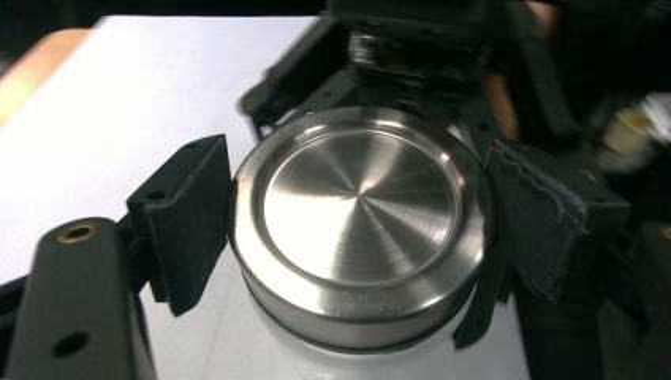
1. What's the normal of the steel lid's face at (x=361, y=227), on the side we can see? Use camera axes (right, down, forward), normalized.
x=-0.03, y=-0.56, z=-0.83
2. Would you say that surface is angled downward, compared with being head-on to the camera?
No
